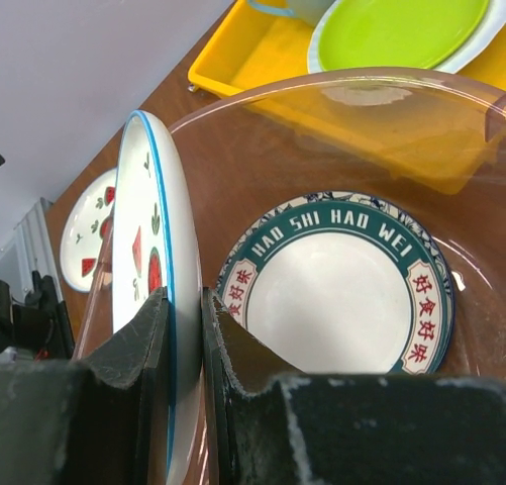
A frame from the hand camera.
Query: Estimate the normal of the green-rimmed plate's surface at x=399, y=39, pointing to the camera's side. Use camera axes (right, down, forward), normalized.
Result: (-0.51, -0.32, -0.80)
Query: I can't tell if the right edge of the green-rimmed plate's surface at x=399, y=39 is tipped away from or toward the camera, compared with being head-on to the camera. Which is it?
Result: Toward
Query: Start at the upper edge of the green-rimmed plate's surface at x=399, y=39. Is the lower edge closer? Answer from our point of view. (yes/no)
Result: Yes
